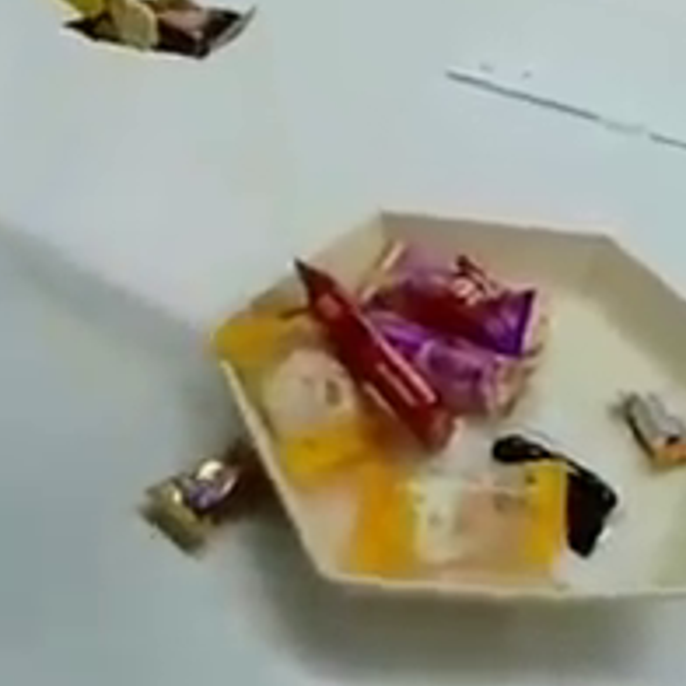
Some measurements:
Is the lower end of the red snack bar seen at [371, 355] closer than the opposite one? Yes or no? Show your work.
Ends: lower [446, 443]; upper [296, 266]
Axis, upper to lower (right, down, forward): [0.59, 0.72, -0.35]
Result: Yes.

